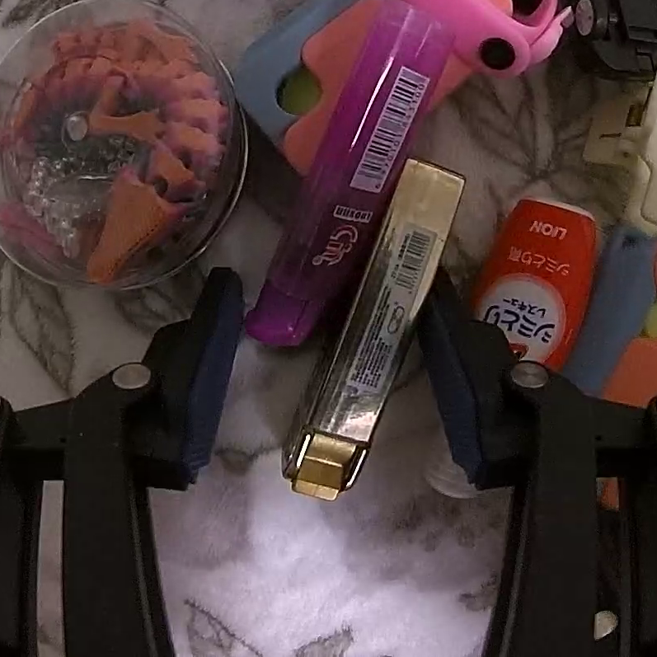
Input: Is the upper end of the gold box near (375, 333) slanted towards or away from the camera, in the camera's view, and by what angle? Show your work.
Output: Ends: upper (435, 165); lower (307, 497)
Axis, lower to upper (right, down, forward): (0.35, -0.93, -0.10)
Result: 5° towards
